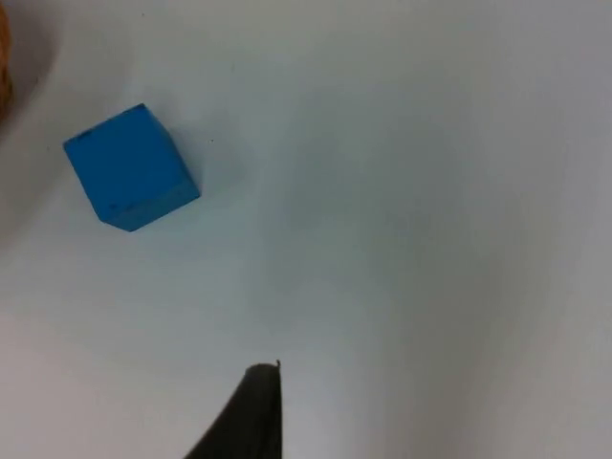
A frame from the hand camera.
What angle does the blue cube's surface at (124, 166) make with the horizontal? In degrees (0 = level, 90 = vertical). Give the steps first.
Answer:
Normal (right, down, forward): x=-0.04, y=-0.15, z=-0.99
Up: x=-0.03, y=-0.16, z=-0.99
Result: 0°.
